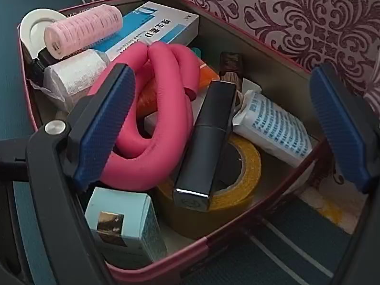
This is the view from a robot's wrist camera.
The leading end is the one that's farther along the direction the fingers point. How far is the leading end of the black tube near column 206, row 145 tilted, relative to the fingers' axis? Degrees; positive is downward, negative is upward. -6
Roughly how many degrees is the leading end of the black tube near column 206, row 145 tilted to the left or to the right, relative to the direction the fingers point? 12° to the right
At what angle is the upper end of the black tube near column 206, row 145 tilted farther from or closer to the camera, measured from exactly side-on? 39° farther from the camera
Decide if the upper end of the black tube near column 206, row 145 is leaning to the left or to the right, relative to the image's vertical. to the right
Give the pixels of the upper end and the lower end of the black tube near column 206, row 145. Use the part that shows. column 227, row 81 and column 184, row 208
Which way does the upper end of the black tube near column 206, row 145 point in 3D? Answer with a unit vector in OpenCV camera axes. (0.29, -0.75, 0.59)
